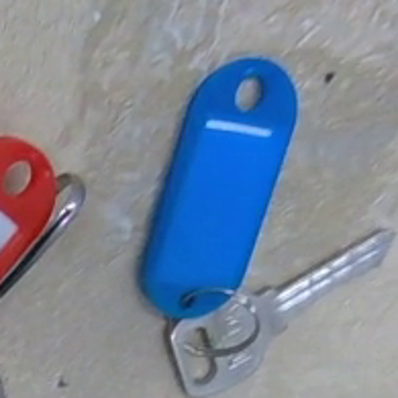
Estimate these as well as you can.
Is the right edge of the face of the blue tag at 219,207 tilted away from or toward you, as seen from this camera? Away from me.
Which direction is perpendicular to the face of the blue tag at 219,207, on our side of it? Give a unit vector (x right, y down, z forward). (0.46, 0.18, -0.87)
